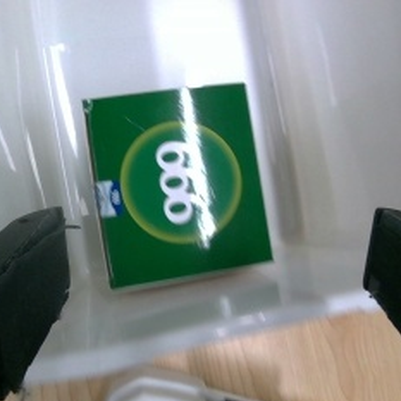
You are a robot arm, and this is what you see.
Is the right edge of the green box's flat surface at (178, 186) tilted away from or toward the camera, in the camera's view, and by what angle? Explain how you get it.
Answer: Normal (right, down, forward): x=0.16, y=-0.05, z=-0.99
Result: 6° away from the camera.
